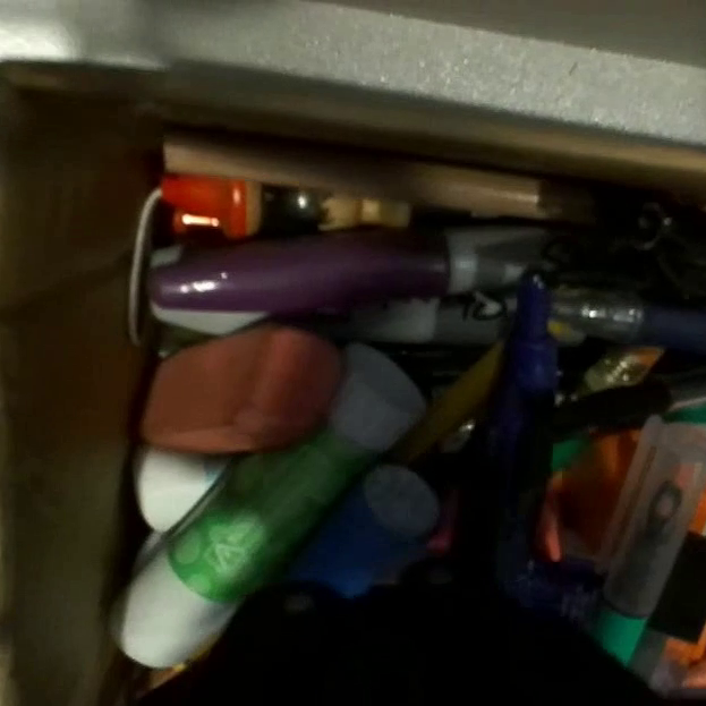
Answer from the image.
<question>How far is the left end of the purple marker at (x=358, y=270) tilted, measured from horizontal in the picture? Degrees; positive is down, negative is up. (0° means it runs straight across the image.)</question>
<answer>6</answer>
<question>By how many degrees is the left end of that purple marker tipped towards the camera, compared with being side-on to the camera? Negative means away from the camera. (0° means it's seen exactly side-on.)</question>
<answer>3</answer>
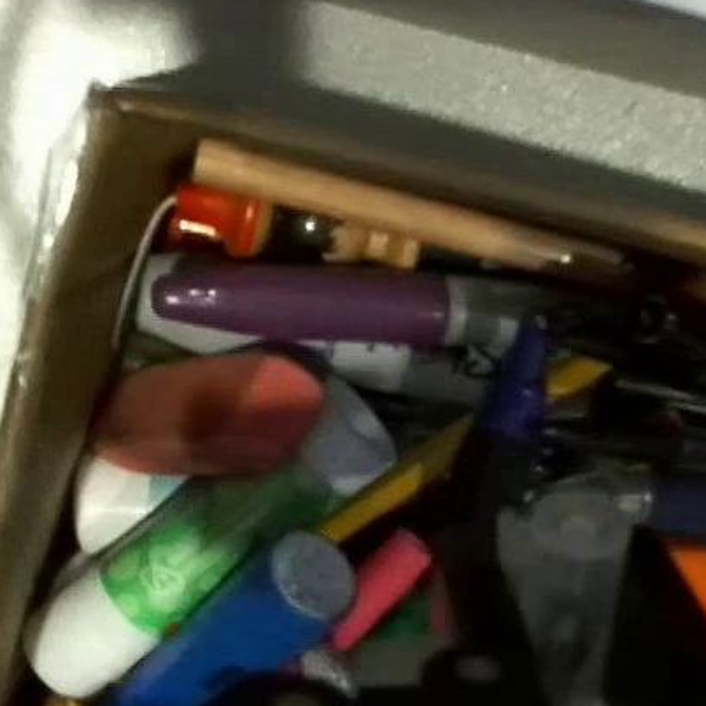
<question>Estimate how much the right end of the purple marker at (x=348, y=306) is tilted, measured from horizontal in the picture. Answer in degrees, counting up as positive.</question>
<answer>-4</answer>
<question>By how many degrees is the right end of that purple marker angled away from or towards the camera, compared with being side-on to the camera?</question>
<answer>Away by 6 degrees.</answer>
